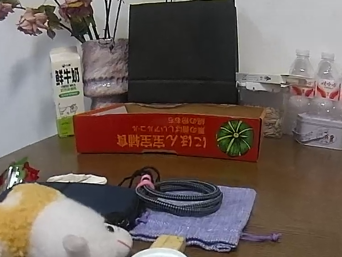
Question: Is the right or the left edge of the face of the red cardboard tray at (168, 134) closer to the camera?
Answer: right

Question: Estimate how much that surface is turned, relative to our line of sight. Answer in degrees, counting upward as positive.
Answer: -13

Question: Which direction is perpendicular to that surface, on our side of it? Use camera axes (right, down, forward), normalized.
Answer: [-0.28, 0.19, -0.94]

